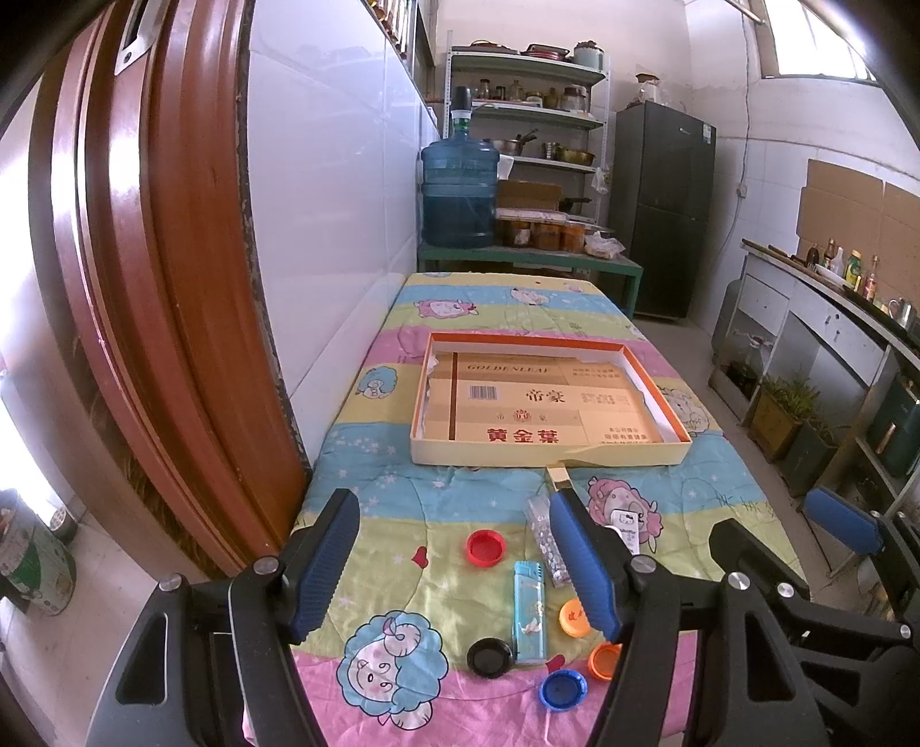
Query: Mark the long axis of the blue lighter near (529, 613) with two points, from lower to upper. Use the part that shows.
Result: (530, 665) and (528, 560)
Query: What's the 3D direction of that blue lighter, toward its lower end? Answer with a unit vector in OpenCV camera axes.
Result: (-0.07, 0.51, -0.86)
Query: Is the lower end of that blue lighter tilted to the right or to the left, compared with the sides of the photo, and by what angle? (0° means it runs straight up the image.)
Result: 1 degree to the right.
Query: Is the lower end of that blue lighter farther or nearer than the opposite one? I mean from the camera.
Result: Nearer.
